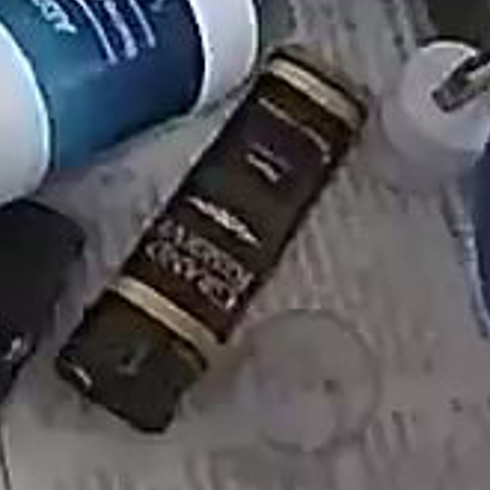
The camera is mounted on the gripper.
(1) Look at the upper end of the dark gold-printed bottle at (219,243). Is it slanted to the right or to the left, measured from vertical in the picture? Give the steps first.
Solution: Ends: upper (335,70); lower (98,411)
Result: right
